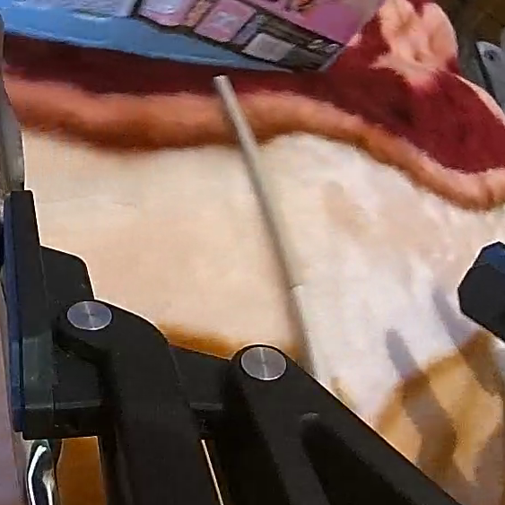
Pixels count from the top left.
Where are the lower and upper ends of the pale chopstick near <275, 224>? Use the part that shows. <317, 376> and <220, 75>
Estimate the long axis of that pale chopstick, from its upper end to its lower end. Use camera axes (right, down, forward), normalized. x=0.31, y=0.93, z=-0.19
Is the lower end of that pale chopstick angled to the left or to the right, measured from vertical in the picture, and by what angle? right by 18°
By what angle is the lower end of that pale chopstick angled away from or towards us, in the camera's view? towards by 14°
